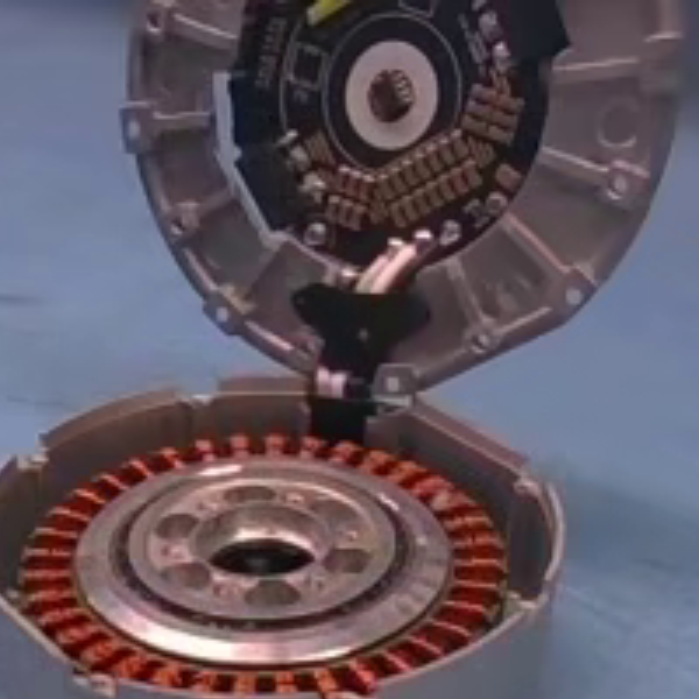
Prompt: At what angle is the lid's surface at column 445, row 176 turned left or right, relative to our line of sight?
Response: left by 14 deg

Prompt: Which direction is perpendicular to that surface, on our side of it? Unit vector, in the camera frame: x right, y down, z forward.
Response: x=-0.30, y=0.12, z=-0.95

